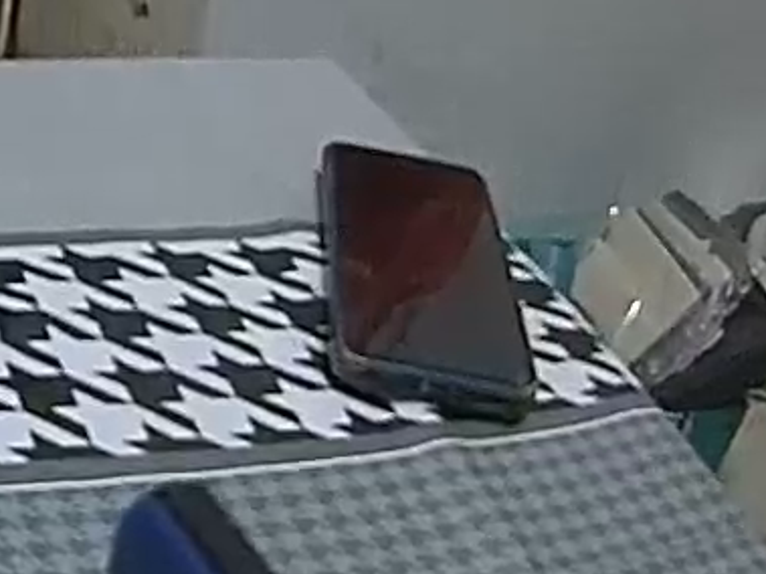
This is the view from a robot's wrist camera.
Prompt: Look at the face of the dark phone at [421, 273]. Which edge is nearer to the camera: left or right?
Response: Left

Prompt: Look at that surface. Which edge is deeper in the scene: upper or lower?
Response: Upper

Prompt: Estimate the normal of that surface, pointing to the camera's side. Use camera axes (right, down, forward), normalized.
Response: x=0.26, y=-0.82, z=-0.51

